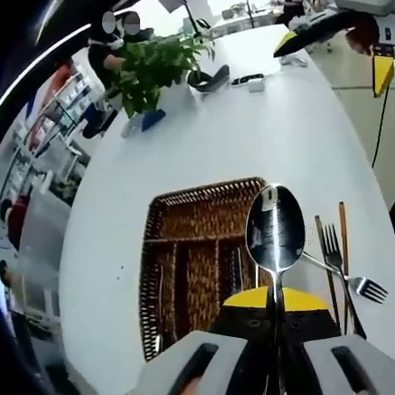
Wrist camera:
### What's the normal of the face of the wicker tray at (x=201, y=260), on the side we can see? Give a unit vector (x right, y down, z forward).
[-0.50, -0.46, -0.74]

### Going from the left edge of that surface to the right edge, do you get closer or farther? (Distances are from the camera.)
Closer.

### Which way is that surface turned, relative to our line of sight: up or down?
Up.

